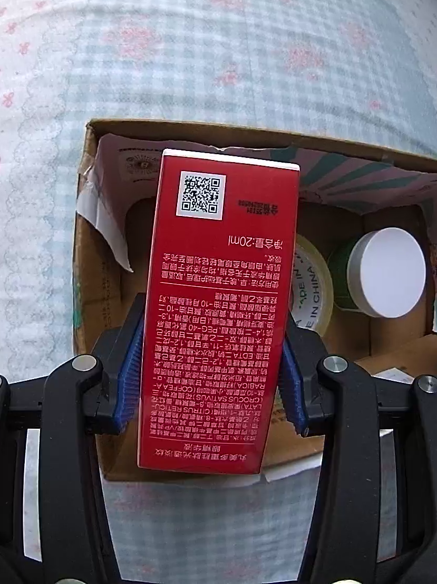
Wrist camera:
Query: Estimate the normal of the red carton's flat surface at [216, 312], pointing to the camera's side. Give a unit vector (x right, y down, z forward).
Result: [0.07, 0.15, -0.99]
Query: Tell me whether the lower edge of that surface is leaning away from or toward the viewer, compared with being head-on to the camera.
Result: Away from the viewer
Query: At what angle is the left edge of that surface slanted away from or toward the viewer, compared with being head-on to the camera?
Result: Toward the viewer by 4°
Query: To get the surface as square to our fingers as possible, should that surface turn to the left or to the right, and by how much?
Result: Turn it to the left by 2°
